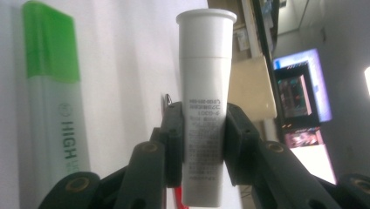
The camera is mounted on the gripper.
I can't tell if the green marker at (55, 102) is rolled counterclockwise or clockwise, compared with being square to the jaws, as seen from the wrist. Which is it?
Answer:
Counterclockwise
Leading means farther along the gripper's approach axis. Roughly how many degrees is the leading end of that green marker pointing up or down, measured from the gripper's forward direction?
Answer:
Up by 68°
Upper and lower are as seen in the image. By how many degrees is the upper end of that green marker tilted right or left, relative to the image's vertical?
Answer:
Left by 7°
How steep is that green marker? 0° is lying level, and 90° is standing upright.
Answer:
0°
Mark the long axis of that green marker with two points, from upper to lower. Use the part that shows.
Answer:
(43, 2) and (65, 195)
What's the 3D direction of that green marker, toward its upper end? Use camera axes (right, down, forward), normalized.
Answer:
[-0.16, -0.99, 0.06]
